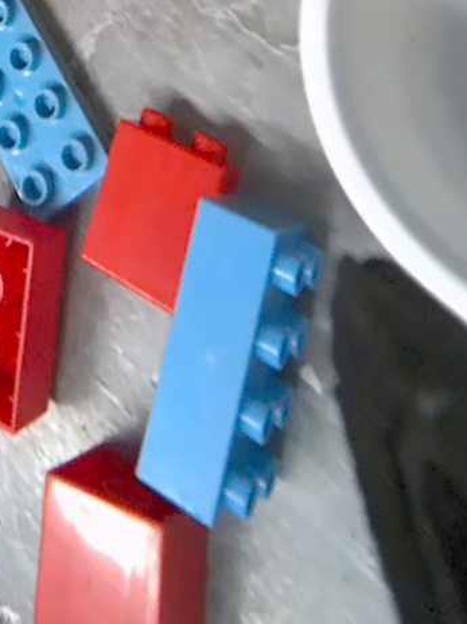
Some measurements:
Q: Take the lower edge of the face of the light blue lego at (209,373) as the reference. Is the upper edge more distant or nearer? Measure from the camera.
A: nearer
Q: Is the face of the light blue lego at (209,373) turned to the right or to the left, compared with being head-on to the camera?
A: left
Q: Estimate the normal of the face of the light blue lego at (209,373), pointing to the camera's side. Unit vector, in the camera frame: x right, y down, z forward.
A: [-0.30, 0.09, -0.95]
